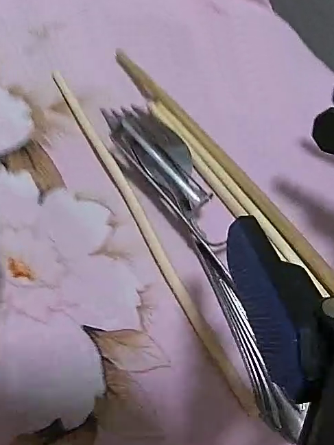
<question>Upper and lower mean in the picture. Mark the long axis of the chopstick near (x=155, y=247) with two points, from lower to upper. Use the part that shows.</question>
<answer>(x=255, y=417) and (x=57, y=71)</answer>
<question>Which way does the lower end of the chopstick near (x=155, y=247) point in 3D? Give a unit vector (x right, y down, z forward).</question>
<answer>[0.48, 0.80, -0.35]</answer>
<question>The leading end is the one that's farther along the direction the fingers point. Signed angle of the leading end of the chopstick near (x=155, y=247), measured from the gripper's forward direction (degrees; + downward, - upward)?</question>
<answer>-33</answer>
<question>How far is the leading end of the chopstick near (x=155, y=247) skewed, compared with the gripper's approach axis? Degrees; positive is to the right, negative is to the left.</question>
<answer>-28</answer>
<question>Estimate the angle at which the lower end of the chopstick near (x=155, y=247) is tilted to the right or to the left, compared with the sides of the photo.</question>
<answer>30° to the right</answer>
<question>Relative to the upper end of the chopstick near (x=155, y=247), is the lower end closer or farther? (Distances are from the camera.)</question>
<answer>closer</answer>
